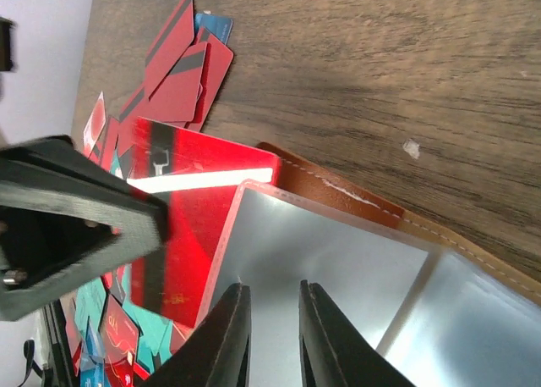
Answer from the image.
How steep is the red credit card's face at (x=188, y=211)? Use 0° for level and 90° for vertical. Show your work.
Normal (right, down, forward): x=-0.31, y=0.34, z=-0.89
Up: x=-0.74, y=-0.07, z=-0.67
Result: 37 degrees
